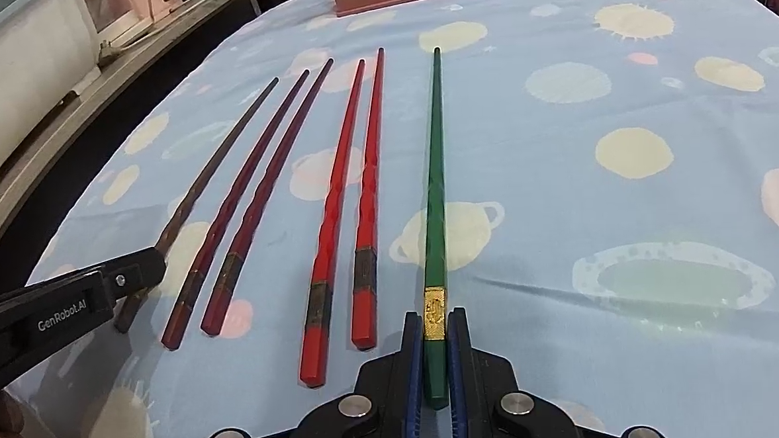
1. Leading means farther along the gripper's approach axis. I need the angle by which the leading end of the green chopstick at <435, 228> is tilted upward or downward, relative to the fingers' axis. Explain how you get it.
Ends: upper <437, 47>; lower <434, 409>
Axis, lower to upper (right, down, forward): [0.08, -0.71, 0.70]
Fingers: [0.11, -0.24, 0.96]
Result: 31 degrees up
